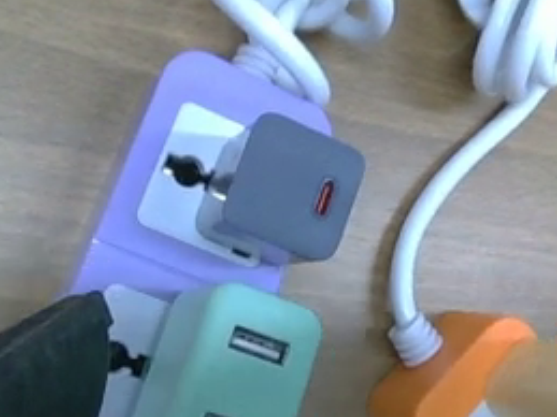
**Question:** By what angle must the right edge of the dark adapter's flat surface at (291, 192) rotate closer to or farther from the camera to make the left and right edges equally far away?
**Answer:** Turn it closer to the camera by 19 degrees.

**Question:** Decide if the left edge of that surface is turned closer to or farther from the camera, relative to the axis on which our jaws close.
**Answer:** Closer to the camera.

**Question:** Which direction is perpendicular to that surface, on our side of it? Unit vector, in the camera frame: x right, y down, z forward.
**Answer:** (0.30, -0.08, -0.95)

